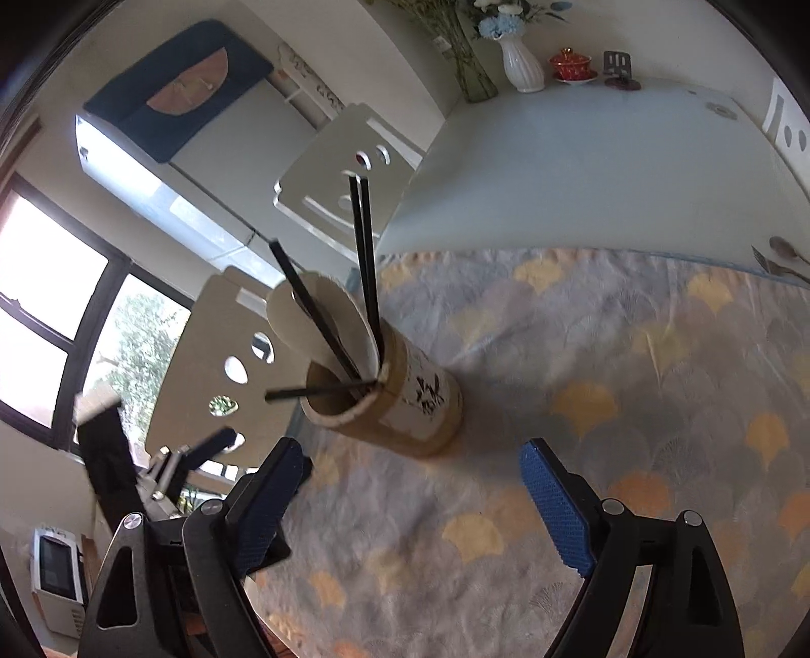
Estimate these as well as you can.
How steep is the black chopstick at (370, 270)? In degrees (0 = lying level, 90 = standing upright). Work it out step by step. Ends: lower (379, 363); upper (363, 177)
Axis, upper to lower (right, down, forward): x=0.01, y=0.73, z=0.69
Up: x=-0.50, y=-0.48, z=-0.72
Result: 58 degrees
